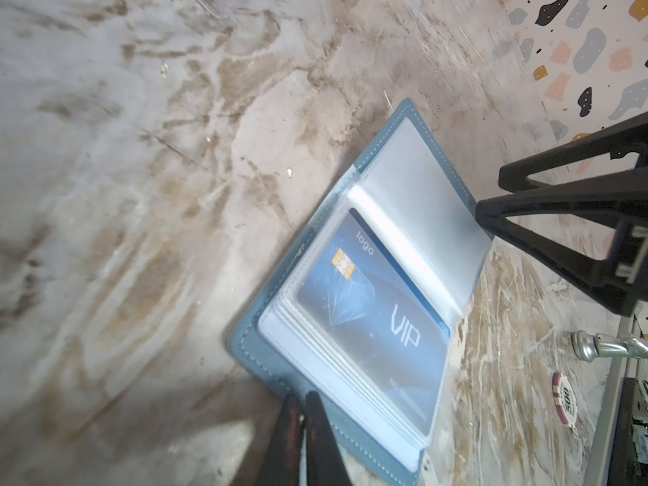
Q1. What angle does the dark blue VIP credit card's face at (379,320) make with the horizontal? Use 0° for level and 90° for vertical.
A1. 0 degrees

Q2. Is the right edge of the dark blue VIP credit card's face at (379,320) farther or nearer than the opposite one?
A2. farther

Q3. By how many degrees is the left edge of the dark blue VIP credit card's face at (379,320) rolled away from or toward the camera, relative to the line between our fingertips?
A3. 32 degrees toward the camera

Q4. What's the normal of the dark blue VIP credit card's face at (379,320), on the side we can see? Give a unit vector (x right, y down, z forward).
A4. [0.61, -0.28, -0.74]

